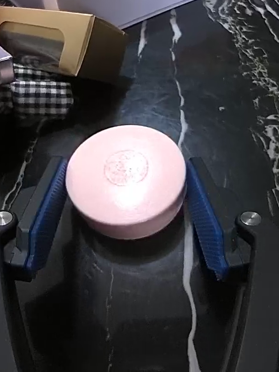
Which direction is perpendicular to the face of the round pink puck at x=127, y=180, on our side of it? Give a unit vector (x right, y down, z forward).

[-0.06, -0.48, -0.88]

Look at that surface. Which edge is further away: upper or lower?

Upper

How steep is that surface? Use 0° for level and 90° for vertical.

3°

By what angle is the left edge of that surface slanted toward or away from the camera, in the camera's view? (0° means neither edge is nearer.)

Away by 6°

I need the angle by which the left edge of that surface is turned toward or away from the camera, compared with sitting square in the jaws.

Away by 6°

